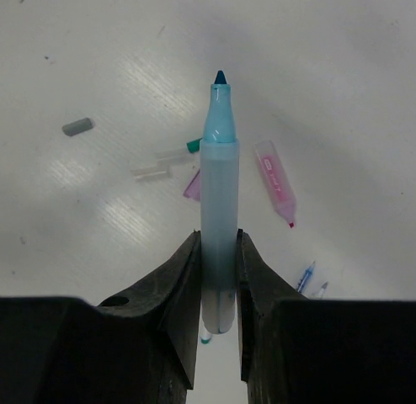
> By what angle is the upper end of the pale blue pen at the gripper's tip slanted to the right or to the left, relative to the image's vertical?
0°
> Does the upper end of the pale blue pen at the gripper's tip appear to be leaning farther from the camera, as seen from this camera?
no
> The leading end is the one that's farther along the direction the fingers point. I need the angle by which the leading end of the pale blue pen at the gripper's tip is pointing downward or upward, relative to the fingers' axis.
upward by 55°
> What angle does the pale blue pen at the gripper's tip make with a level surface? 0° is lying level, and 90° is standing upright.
13°
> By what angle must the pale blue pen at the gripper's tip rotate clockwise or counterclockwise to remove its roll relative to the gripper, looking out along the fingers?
turn it counterclockwise by 1°
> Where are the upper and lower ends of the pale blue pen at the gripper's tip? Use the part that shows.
(220, 71) and (219, 333)
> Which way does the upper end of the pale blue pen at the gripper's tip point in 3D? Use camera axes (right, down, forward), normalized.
[-0.01, -0.96, -0.27]
